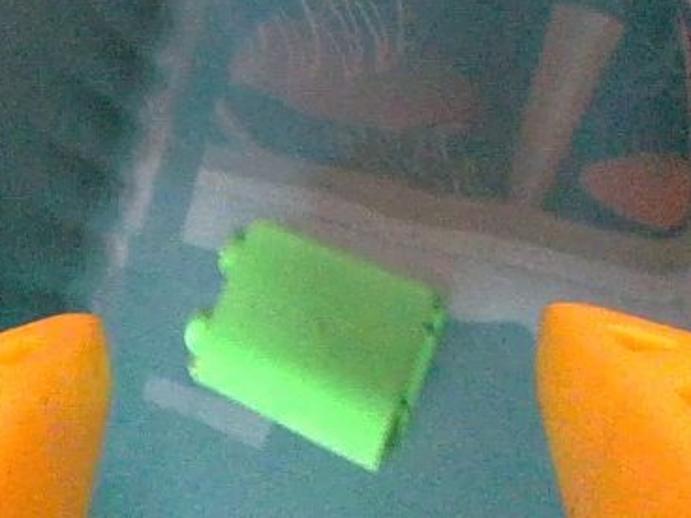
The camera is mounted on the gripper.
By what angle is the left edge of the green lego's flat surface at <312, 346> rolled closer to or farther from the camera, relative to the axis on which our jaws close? 11 degrees farther from the camera.
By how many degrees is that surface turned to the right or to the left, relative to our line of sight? 12 degrees to the left.
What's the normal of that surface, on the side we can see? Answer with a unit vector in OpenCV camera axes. [-0.16, -0.13, -0.98]
